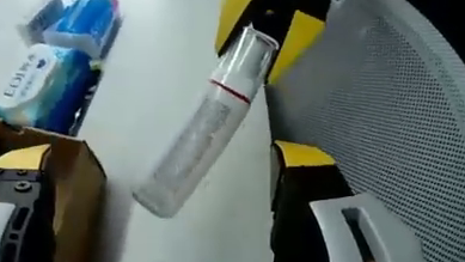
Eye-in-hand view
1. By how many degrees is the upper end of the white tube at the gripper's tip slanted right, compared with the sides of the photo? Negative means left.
32
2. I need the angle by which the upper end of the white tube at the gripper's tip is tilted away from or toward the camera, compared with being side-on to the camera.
Away from the camera by 6 deg
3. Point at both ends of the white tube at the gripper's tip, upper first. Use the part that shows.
(263, 34) and (151, 212)
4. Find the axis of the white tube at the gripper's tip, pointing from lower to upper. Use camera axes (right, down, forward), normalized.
(0.50, -0.86, 0.11)
